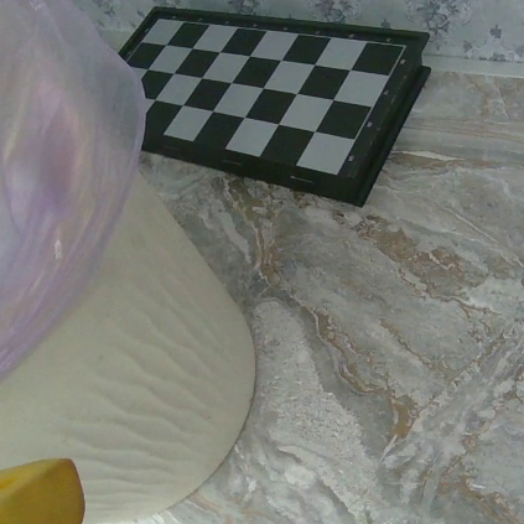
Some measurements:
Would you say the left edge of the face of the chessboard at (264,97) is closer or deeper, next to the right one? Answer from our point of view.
Deeper

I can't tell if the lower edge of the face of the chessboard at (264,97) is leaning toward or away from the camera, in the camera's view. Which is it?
Toward the camera

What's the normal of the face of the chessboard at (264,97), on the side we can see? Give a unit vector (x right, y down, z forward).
(-0.33, -0.48, -0.81)

